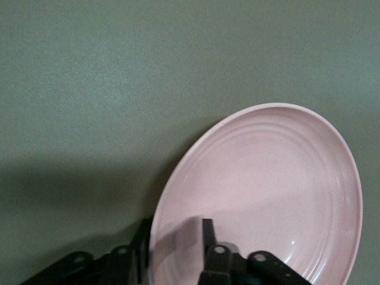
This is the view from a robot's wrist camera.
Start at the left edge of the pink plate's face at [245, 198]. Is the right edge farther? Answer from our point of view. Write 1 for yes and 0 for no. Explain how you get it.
Normal (right, down, forward): [0.43, 0.09, -0.90]
Result: 1

